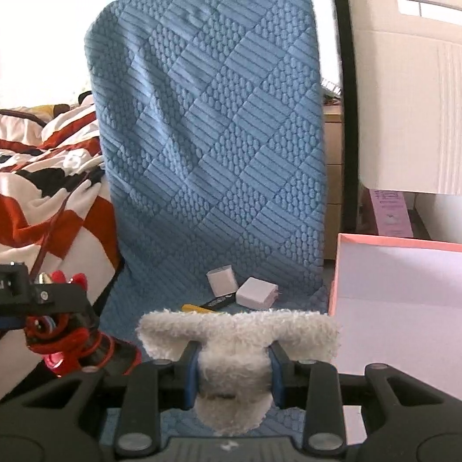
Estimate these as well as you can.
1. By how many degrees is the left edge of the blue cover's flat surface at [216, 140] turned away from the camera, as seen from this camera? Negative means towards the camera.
14
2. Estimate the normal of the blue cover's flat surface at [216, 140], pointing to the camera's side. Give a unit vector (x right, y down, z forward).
x=-0.20, y=0.34, z=-0.92
